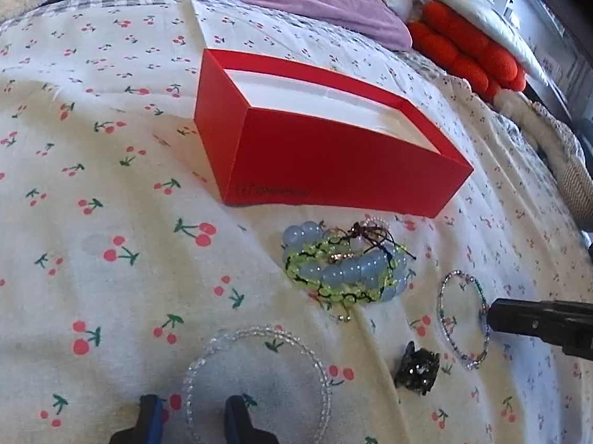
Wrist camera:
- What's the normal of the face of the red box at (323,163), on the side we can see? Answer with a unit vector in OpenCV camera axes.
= [0.33, 0.74, -0.59]
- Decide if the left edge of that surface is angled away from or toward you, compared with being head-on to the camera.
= Toward
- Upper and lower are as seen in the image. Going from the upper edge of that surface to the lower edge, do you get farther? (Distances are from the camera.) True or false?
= True
